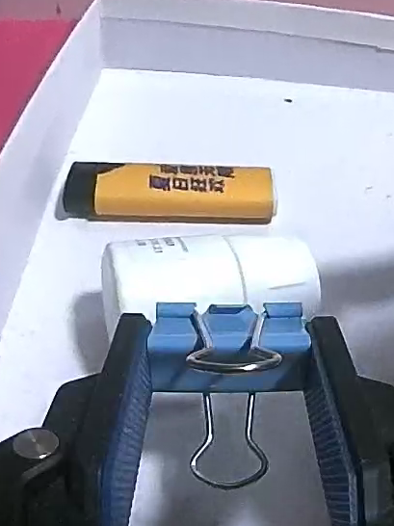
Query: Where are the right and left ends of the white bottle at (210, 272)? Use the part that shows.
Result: (319, 266) and (101, 276)
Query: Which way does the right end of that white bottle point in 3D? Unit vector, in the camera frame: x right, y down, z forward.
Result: [0.96, -0.04, 0.28]
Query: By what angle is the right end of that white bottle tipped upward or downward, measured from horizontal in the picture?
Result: Up by 3°
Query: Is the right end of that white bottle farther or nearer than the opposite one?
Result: Farther
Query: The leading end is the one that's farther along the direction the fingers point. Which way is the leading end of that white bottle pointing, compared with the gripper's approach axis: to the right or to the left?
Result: Right
